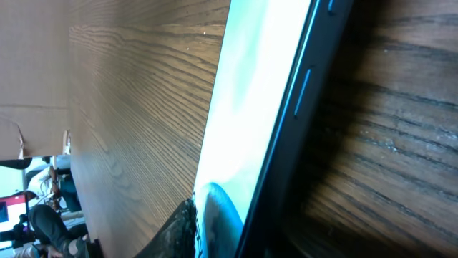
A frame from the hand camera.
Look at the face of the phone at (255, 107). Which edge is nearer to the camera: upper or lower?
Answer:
The lower edge.
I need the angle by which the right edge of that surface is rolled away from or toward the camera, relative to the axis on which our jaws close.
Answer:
59 deg toward the camera.
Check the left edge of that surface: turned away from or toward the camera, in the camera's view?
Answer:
Away from the camera.
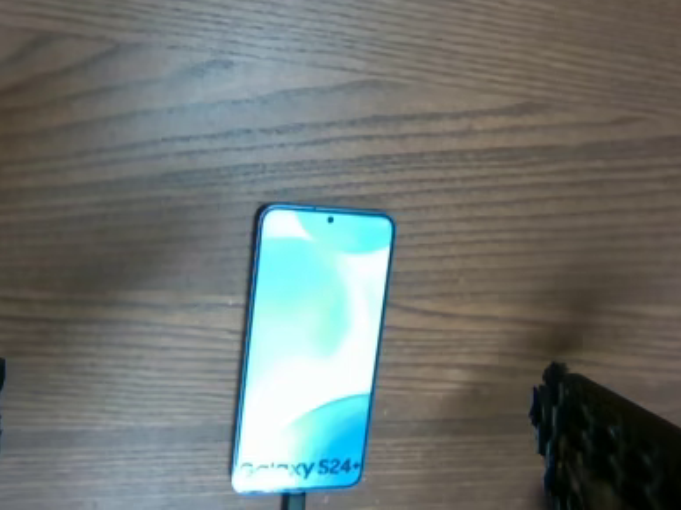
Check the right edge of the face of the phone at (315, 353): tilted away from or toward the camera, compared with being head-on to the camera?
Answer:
Away from the camera.
